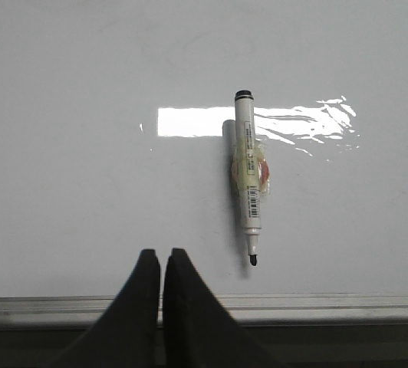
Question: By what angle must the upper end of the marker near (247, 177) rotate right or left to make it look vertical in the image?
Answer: turn it 3° right

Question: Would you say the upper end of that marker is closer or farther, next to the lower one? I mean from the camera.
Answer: farther

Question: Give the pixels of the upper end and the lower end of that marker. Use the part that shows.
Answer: (242, 90) and (253, 265)

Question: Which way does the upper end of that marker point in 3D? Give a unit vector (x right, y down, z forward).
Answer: [-0.02, -0.97, 0.25]

